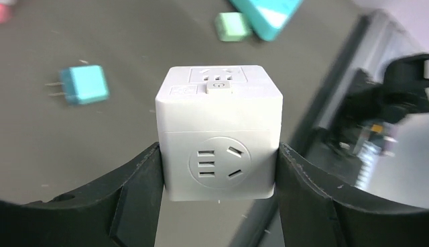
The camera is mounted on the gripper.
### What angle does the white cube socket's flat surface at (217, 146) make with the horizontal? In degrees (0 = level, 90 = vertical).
43°

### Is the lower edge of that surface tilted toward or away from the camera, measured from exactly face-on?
away

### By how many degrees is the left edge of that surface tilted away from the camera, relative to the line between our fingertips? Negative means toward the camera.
-3

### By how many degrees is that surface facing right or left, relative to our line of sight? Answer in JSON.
{"direction": "right", "degrees": 3}

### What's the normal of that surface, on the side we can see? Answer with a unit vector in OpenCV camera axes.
[0.03, 0.42, -0.91]

